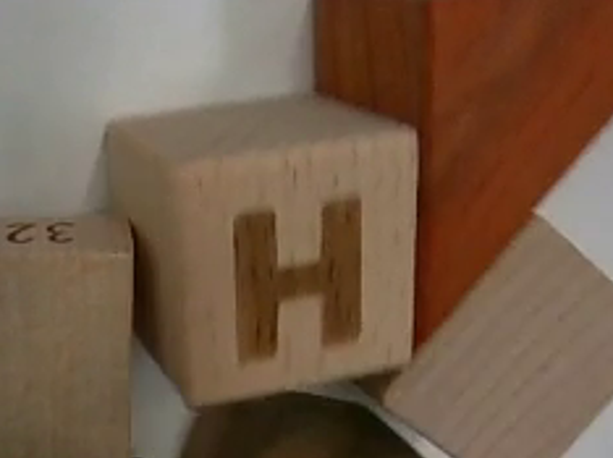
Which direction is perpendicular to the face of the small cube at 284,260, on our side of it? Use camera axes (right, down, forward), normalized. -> [0.32, 0.25, -0.91]
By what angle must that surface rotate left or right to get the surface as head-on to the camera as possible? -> Turn it 18° left.
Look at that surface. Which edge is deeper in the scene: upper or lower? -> The lower edge.
